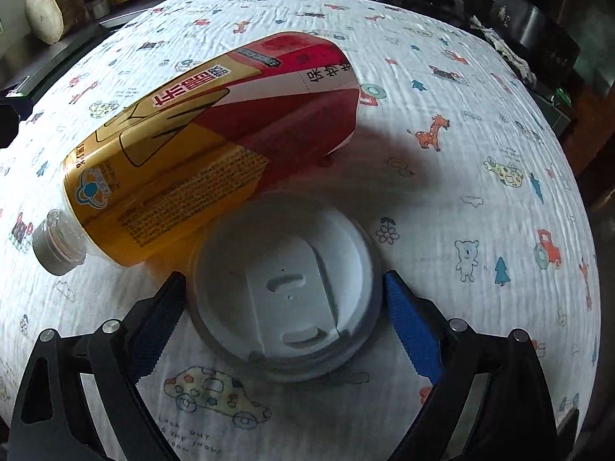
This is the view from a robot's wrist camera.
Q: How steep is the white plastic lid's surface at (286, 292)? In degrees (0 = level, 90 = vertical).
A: 1°
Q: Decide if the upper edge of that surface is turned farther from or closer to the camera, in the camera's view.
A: farther
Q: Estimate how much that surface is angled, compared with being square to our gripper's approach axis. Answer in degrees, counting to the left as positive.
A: 1
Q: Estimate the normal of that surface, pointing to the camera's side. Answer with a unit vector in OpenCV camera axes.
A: (0.08, -0.42, -0.91)
